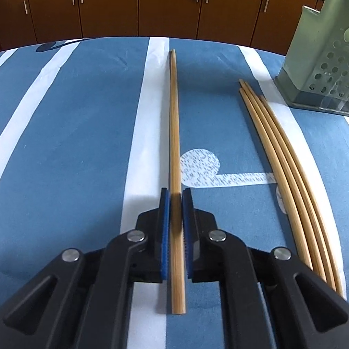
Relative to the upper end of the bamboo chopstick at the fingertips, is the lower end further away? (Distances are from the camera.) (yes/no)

no

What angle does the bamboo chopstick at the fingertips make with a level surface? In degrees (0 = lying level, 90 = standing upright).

1°

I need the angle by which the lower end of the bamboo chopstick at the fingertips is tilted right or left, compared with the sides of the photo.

1° right

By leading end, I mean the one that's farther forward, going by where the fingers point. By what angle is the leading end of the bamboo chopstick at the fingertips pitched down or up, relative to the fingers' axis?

35° up

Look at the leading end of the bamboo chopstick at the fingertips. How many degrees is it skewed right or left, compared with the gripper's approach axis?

1° left

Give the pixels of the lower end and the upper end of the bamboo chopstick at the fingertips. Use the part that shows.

column 178, row 314 and column 172, row 49

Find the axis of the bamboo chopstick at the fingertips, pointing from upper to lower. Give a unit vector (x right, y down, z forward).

[0.02, 0.86, -0.52]

